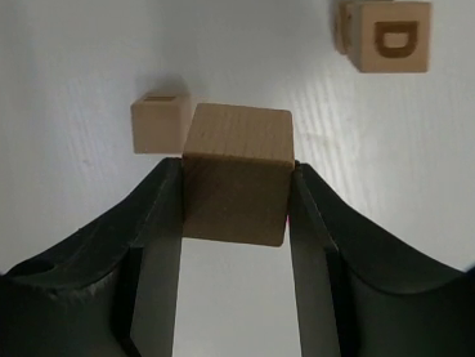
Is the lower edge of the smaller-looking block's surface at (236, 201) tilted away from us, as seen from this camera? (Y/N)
Y

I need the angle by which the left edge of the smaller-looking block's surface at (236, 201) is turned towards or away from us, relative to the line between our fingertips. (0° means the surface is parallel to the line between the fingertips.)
5 deg away from us.

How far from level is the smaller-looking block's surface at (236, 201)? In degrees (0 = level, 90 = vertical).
15 deg.

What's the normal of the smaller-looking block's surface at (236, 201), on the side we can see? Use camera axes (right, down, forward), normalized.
[-0.08, 0.58, -0.81]

